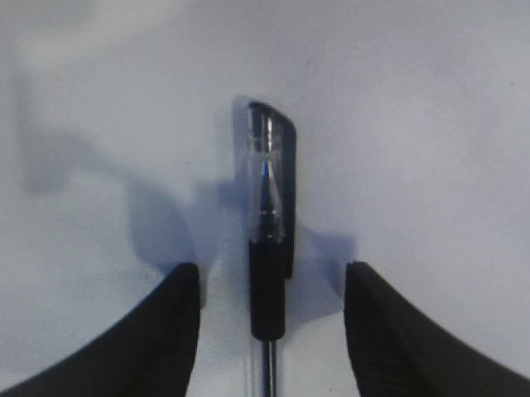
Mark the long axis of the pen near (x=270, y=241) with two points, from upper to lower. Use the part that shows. (x=274, y=102) and (x=265, y=396)
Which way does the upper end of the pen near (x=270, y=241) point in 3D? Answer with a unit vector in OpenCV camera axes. x=0.03, y=-0.95, z=-0.32
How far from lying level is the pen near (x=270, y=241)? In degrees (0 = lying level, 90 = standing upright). 1 degree
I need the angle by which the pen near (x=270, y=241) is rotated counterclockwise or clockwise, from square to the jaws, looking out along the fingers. 1 degree CW
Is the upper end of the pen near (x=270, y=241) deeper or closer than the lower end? closer
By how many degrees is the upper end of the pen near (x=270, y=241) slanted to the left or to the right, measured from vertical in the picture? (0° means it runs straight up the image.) 2 degrees right
